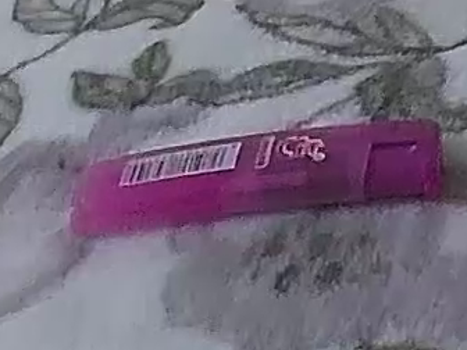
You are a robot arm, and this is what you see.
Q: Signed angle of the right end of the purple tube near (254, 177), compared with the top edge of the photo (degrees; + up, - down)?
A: 9
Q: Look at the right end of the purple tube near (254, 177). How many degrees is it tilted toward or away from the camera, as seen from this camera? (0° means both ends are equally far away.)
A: toward by 16°
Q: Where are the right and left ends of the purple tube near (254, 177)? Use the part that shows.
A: (444, 155) and (68, 215)
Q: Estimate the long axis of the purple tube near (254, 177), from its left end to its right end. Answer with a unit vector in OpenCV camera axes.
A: (0.95, -0.12, -0.28)
